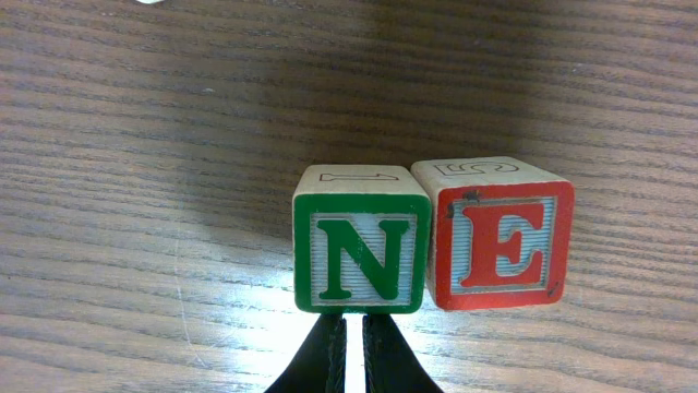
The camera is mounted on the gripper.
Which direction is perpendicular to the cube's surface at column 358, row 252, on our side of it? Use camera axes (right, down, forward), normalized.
(0.01, 0.23, -0.97)
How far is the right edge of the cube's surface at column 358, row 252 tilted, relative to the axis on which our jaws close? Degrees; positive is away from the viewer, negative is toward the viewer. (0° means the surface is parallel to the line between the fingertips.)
1
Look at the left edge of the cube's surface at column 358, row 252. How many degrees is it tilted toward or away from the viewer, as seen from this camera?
toward by 2°
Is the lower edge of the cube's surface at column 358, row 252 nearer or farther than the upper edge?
farther
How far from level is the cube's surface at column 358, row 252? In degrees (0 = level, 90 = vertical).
3°
